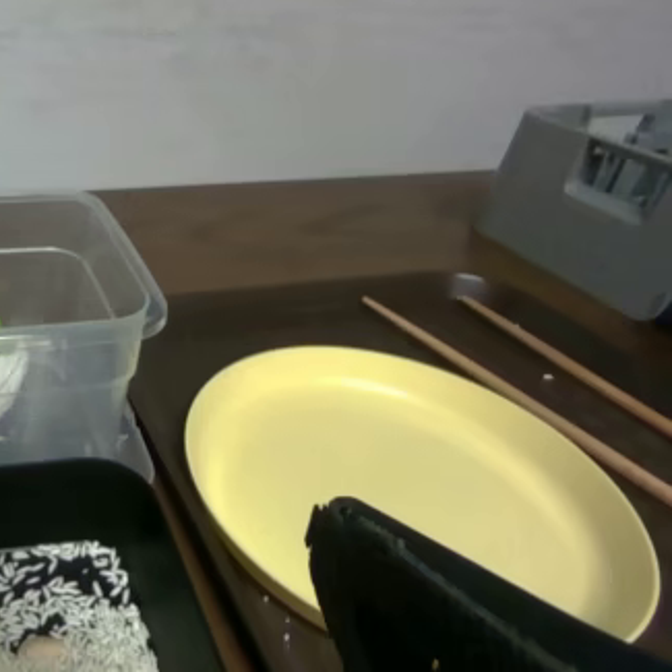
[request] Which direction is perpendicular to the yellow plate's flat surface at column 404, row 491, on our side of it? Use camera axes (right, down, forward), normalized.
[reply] (0.25, -0.82, -0.51)
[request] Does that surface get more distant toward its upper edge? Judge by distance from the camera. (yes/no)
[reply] yes
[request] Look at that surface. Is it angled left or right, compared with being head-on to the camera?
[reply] right
